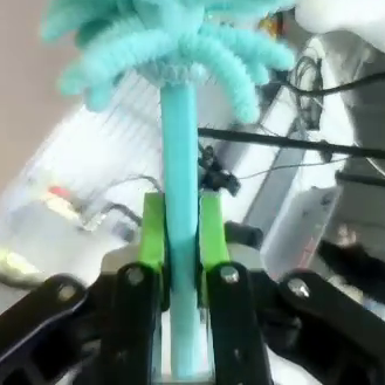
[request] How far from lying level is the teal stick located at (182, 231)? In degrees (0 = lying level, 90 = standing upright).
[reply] 5°.
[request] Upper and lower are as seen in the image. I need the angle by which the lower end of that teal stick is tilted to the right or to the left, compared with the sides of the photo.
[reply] Right by 2°.
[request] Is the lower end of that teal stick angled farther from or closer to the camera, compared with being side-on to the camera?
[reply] Farther.
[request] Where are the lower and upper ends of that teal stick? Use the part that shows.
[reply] (186, 378) and (177, 84)
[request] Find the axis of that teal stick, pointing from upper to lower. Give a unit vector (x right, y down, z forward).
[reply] x=0.02, y=0.90, z=0.43
